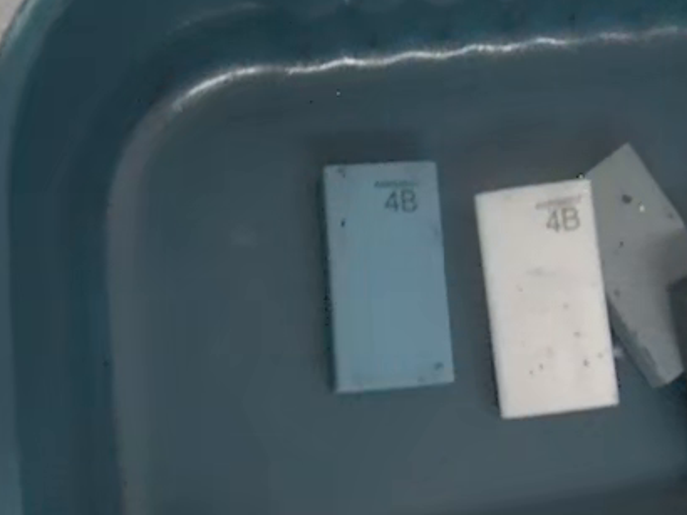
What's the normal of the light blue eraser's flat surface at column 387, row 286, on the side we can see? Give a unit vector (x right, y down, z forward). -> x=0.14, y=-0.11, z=-0.98
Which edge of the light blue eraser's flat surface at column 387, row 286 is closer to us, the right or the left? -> left
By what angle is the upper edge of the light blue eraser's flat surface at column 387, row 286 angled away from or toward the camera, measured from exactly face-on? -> away by 5 degrees
